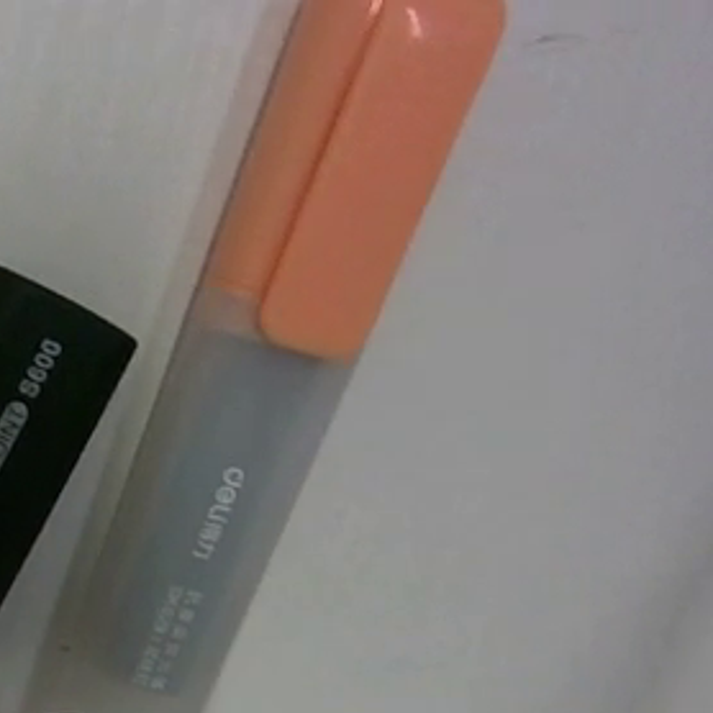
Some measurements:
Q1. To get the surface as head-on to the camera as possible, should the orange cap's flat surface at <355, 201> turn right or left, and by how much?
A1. Turn it left by 24°

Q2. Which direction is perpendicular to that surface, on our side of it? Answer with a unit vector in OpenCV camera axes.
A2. (0.41, 0.19, -0.89)

